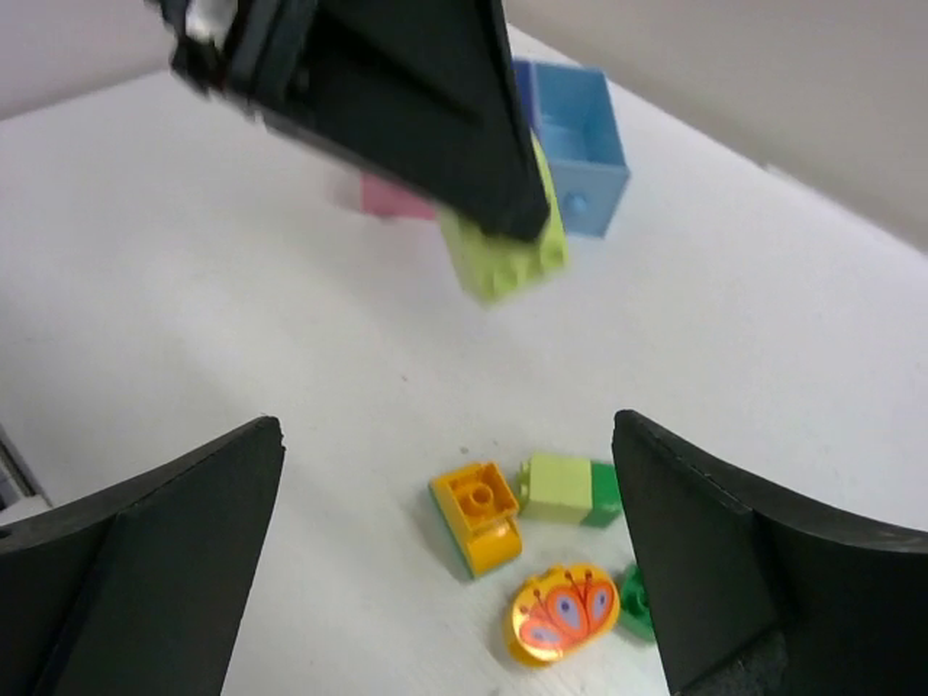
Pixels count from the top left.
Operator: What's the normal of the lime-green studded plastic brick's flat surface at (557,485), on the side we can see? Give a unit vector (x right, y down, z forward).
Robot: x=0.12, y=-0.58, z=-0.80
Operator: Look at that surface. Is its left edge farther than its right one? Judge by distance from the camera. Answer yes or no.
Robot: no
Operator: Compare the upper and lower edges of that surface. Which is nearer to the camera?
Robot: lower
